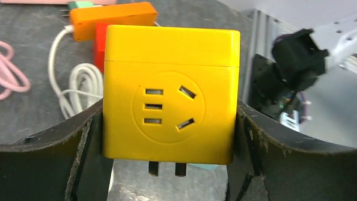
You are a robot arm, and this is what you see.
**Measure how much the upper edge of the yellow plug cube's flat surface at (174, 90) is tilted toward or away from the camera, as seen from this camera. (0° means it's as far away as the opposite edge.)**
7 degrees toward

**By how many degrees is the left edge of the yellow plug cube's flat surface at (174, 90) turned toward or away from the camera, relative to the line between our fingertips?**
0 degrees

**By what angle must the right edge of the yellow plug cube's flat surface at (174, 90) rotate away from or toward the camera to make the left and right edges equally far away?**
0 degrees

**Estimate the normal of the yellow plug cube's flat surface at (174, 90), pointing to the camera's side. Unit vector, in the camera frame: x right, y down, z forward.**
x=0.02, y=0.16, z=-0.99

